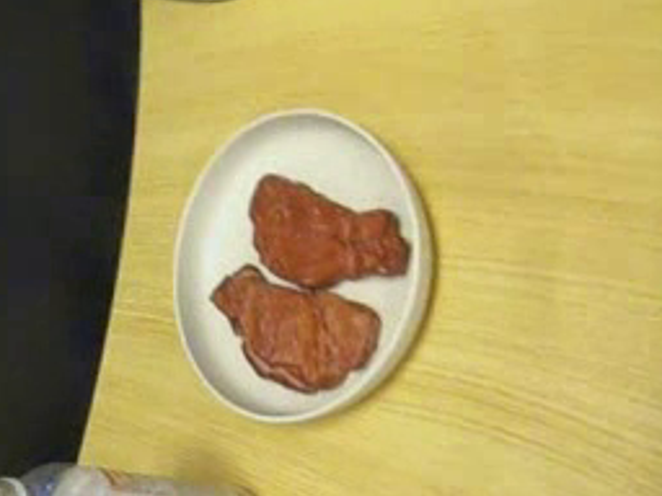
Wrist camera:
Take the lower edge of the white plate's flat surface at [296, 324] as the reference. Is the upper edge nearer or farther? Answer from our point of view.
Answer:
farther
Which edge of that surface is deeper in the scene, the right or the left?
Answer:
the left edge
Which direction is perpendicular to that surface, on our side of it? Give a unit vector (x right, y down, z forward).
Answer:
[-0.61, -0.22, -0.76]
